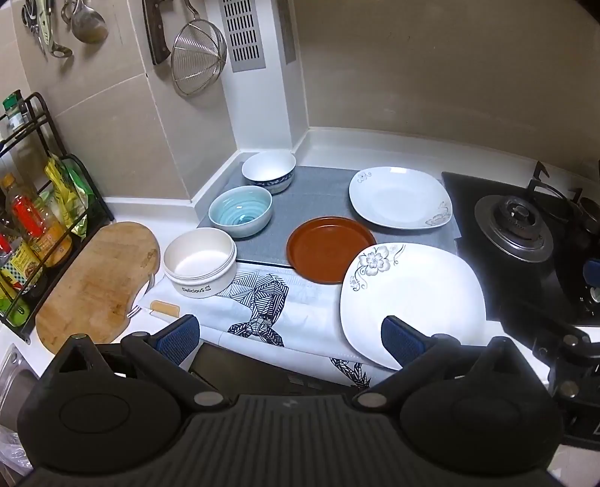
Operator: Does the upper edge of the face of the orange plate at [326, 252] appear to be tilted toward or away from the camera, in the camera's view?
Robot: away
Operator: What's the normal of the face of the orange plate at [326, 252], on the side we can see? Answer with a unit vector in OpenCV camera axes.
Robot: [-0.10, -0.69, -0.72]
